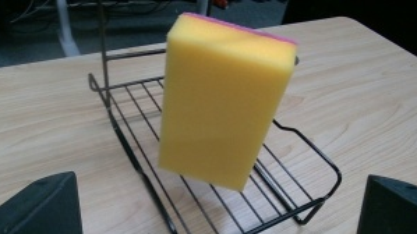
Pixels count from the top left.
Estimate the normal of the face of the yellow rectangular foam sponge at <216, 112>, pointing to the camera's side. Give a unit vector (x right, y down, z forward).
[-0.20, 0.57, -0.80]
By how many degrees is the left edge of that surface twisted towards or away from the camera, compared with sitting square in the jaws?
14° away
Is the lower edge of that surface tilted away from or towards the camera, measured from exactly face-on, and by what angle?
34° away
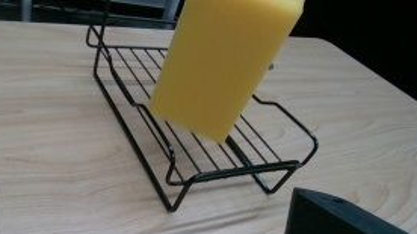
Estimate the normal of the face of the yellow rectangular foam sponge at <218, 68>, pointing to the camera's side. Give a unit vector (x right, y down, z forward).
[-0.14, 0.46, -0.88]
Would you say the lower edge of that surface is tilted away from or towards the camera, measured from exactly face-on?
Away
